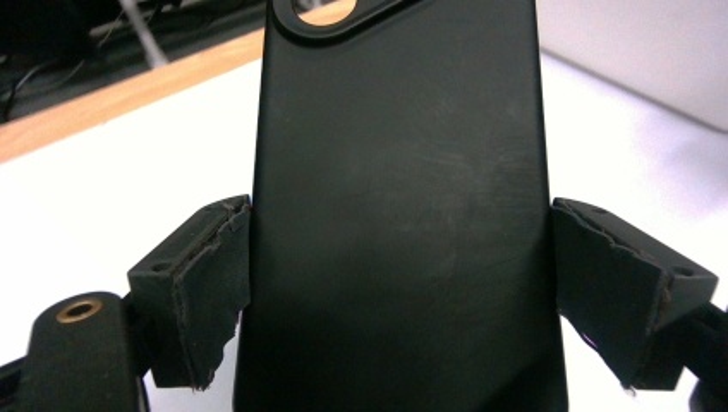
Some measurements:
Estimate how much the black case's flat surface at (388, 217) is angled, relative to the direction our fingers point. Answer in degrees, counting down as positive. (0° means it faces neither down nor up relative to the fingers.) -26
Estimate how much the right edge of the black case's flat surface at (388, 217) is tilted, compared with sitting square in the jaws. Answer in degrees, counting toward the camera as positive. 5
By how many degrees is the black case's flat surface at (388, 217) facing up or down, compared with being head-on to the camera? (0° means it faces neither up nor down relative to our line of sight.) 7 degrees up
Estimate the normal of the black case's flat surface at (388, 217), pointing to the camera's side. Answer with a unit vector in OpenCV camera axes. [-0.08, -0.15, -0.99]
